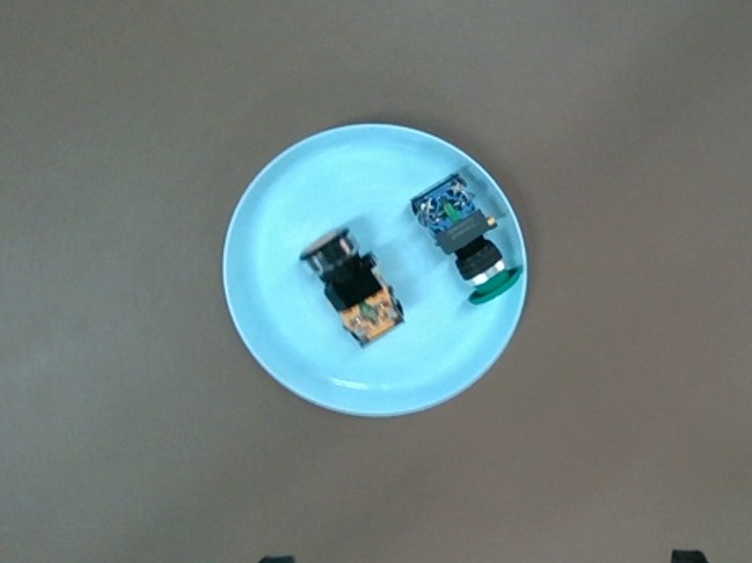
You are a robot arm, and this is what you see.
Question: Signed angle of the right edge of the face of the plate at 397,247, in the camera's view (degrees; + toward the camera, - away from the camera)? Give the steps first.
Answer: Normal (right, down, forward): x=0.02, y=0.22, z=-0.98
Result: -3

